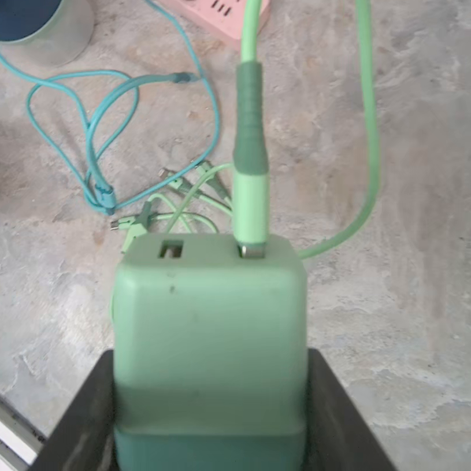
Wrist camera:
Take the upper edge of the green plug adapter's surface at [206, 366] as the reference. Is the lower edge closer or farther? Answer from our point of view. Farther.
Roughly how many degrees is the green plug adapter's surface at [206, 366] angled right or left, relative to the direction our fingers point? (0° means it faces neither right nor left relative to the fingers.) 1° left.
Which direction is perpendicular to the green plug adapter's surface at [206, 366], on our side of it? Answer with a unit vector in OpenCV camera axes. x=0.06, y=0.15, z=-0.99
